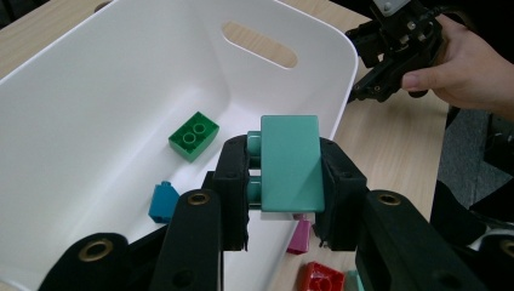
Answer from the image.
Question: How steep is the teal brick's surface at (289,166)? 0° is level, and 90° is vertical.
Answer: 13 deg.

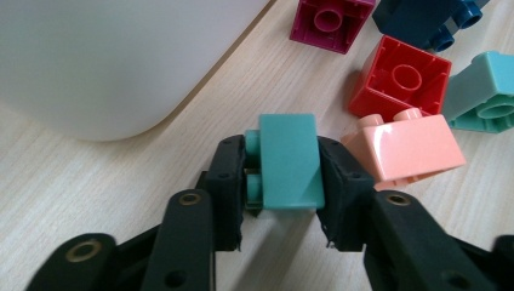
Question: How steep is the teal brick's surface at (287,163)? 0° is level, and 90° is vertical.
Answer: 2 deg.

